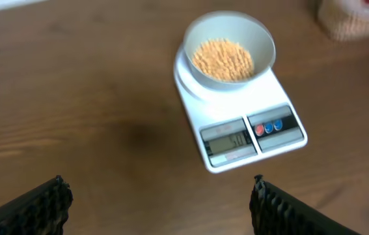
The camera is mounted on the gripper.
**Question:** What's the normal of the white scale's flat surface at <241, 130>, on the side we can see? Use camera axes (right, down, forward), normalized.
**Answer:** x=0.09, y=-0.32, z=-0.94

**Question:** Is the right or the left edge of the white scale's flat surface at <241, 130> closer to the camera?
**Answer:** The left edge.

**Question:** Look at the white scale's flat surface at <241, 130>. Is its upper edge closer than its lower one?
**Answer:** Nope.

